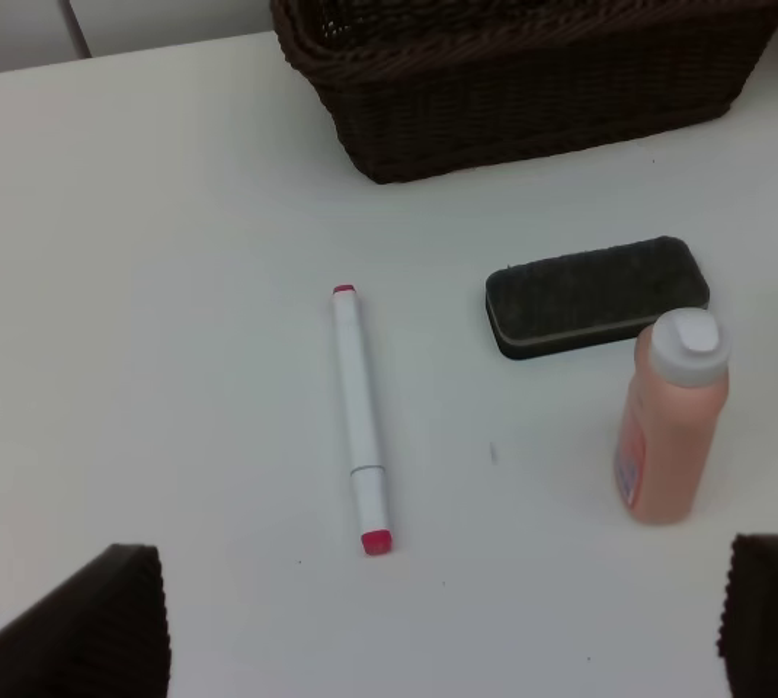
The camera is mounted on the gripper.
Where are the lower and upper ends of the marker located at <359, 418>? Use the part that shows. <377, 554> and <342, 285>
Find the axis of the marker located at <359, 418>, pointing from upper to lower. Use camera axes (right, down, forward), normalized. (0.13, 0.77, -0.63)
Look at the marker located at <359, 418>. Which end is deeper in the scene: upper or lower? The upper end
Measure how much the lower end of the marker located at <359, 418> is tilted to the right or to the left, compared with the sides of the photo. 7° to the right
